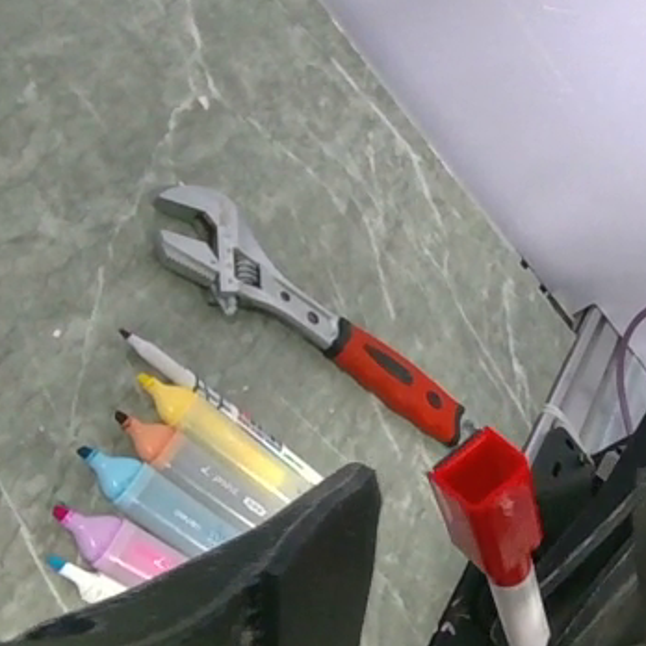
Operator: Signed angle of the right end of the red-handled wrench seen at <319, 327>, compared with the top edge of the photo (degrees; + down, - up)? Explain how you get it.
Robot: Ends: right <471, 435>; left <150, 206>
Result: 36
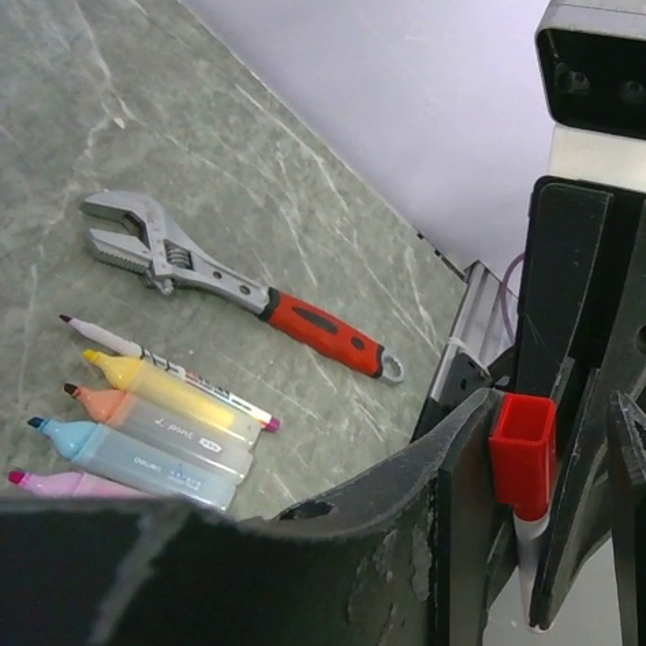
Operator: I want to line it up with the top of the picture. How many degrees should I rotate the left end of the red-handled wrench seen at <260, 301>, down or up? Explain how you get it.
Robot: Ends: left <77, 209>; right <405, 374>
Result: Turn it 27° down
